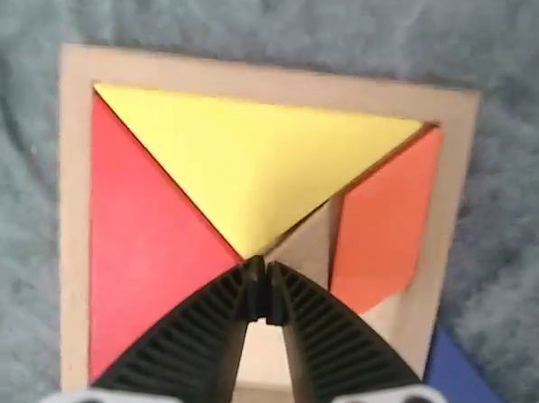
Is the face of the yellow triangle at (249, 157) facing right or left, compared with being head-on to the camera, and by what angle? 5° left
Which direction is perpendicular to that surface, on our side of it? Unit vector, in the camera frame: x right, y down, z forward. [-0.04, 0.24, -0.97]
